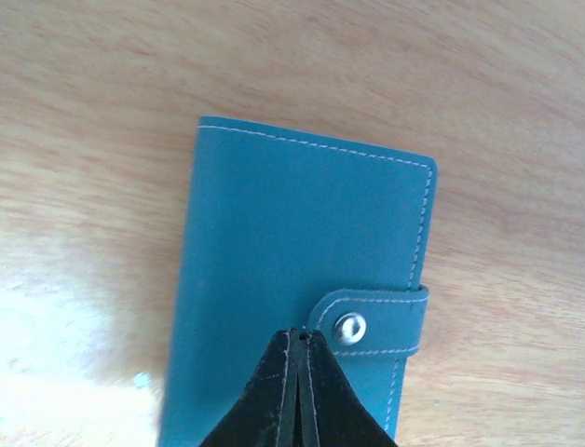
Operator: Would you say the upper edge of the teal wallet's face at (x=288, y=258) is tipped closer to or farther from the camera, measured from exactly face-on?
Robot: Closer
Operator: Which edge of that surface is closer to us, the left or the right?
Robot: Left
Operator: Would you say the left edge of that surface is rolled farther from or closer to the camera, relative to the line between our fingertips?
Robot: Closer
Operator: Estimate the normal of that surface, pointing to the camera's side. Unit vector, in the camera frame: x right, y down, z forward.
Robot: x=0.23, y=0.10, z=-0.97
